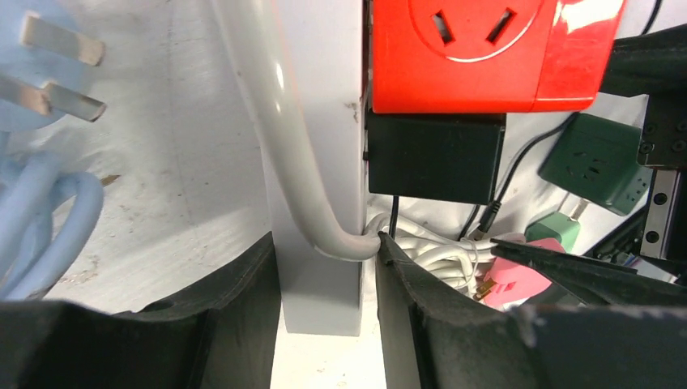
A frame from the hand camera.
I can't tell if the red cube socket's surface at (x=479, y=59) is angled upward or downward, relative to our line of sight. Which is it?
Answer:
Downward
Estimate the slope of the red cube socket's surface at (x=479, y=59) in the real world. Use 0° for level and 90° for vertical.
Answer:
37°
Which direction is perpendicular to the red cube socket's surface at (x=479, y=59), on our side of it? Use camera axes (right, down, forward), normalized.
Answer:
(-0.14, 0.48, -0.87)
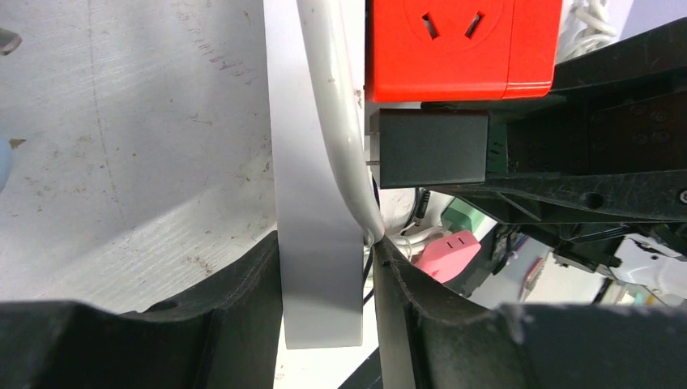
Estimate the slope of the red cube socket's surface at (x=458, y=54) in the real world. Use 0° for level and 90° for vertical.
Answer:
47°
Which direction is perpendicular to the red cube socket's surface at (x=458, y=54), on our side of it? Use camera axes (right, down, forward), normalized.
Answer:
(-0.02, 0.27, -0.96)
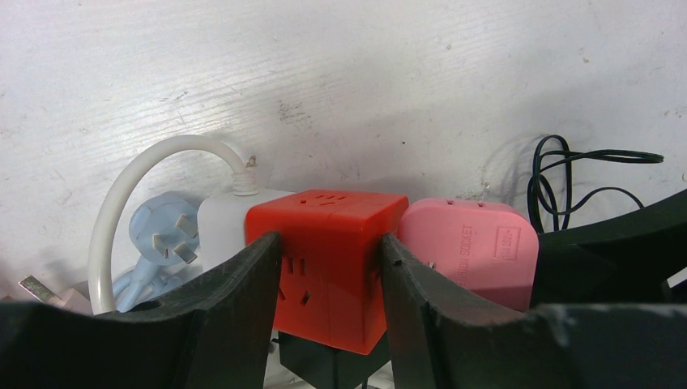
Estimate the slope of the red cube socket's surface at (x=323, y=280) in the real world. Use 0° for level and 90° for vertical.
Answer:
40°
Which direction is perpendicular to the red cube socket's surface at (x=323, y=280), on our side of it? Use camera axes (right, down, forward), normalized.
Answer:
(-0.48, 0.16, -0.86)
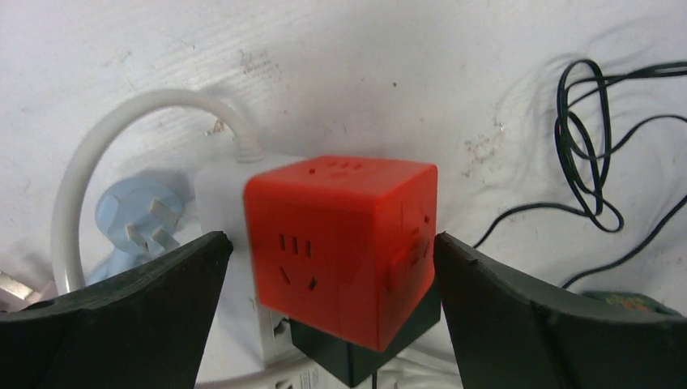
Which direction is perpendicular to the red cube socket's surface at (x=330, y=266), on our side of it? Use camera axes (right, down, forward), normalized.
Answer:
(-0.52, 0.26, -0.81)
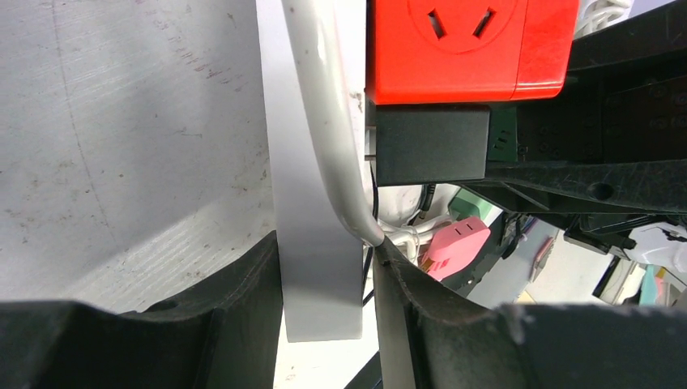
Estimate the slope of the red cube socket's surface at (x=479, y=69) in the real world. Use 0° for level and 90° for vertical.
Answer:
44°
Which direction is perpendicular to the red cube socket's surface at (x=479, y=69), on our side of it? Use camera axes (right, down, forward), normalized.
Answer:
(0.01, 0.39, -0.92)
